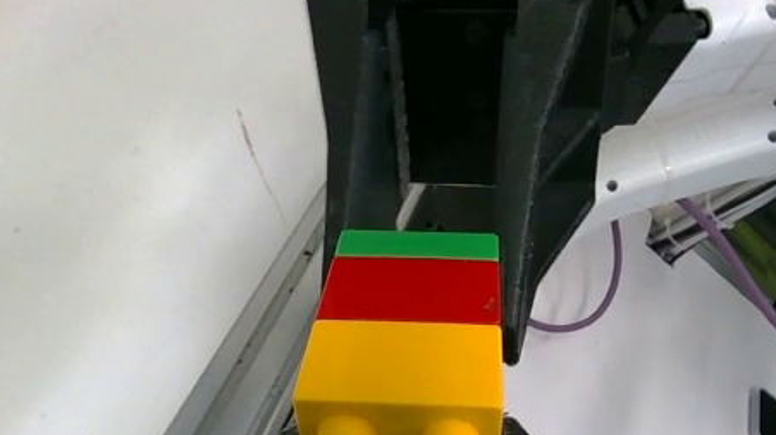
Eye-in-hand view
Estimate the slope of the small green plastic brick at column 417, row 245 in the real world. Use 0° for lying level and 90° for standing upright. 36°
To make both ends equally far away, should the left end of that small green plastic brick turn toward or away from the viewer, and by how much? turn it 6° toward the viewer
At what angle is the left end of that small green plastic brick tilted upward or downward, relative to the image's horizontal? 2° upward
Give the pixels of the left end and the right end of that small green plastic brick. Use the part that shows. column 336, row 242 and column 498, row 247
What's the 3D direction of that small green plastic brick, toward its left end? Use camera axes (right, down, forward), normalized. [-0.99, -0.02, 0.14]
